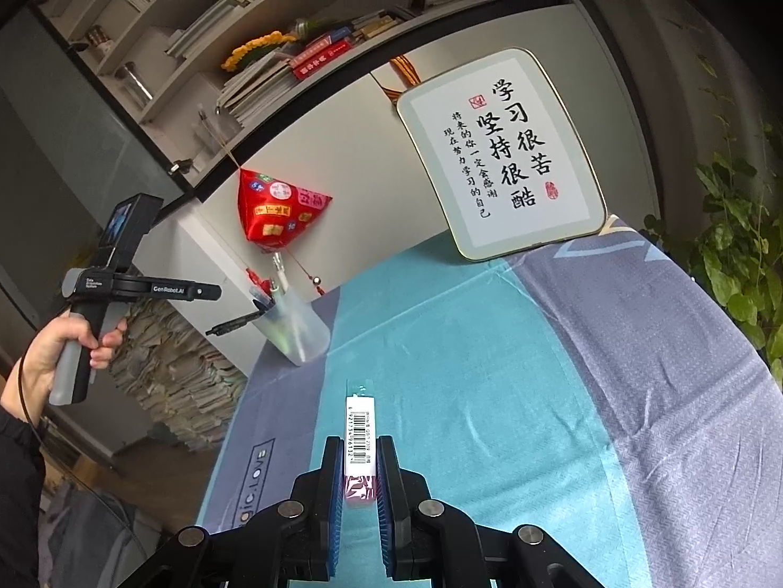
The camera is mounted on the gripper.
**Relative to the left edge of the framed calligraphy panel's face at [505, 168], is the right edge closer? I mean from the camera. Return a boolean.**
True

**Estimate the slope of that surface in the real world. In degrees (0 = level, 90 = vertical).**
65 degrees.

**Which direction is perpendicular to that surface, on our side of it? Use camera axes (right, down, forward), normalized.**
[-0.47, 0.25, -0.84]

